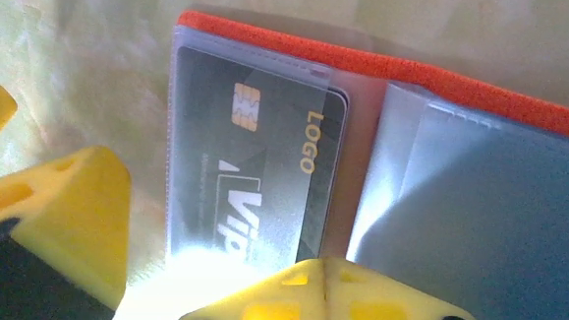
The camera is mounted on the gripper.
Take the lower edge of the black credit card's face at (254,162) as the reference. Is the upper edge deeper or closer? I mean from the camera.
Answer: closer
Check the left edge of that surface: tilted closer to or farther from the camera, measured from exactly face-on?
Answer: farther
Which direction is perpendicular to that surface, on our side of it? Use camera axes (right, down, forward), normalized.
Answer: x=-0.59, y=0.31, z=-0.75
